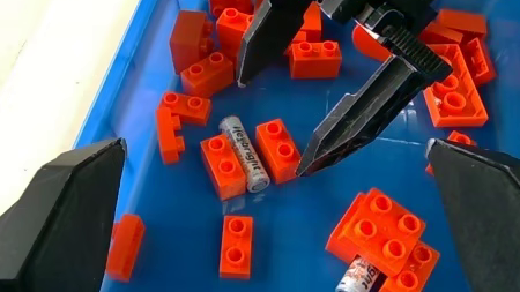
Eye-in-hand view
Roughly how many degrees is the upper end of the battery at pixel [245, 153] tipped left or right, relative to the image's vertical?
Left by 27 deg.
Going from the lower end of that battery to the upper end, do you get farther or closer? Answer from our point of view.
Farther.
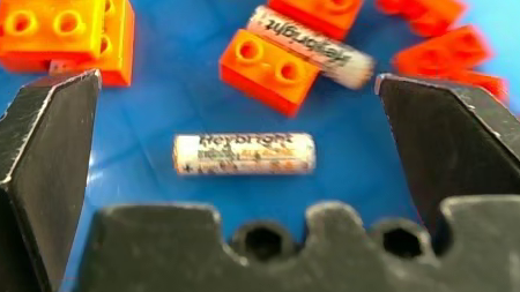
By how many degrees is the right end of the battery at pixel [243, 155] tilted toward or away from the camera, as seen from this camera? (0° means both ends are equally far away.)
Away by 1 deg.
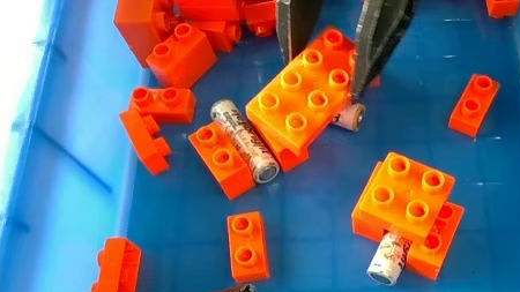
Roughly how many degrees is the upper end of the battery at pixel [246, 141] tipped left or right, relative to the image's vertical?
Left by 36 deg.
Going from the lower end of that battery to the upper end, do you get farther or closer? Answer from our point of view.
Farther.
